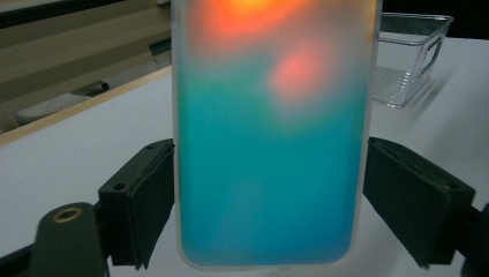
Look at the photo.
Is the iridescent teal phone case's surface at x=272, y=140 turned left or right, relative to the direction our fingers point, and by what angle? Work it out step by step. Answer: Normal (right, down, forward): (0.01, 0.18, -0.98)
Fingers: (0.00, -0.30, 0.95)
Result: Right by 1 degree
